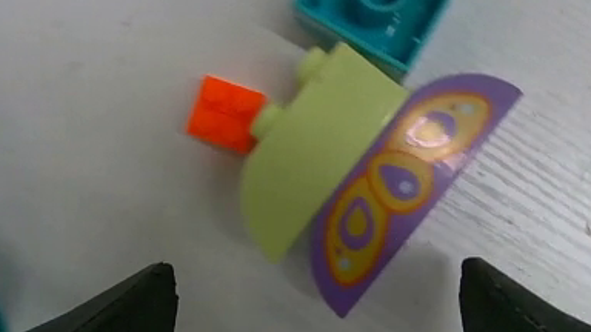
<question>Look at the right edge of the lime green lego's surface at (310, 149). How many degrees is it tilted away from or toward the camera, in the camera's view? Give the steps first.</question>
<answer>Normal (right, down, forward): [-0.08, -0.03, -1.00]
Result: toward by 3 degrees</answer>
